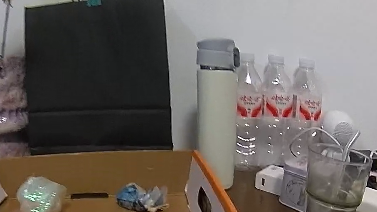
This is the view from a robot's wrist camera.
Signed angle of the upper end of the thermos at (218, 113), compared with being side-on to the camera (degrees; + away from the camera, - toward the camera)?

-9

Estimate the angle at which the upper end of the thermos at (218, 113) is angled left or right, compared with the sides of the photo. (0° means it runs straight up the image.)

3° left

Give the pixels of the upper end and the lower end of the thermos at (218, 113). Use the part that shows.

(212, 38) and (219, 188)

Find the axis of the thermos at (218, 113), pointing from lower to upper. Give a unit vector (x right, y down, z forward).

(-0.05, -0.99, -0.12)

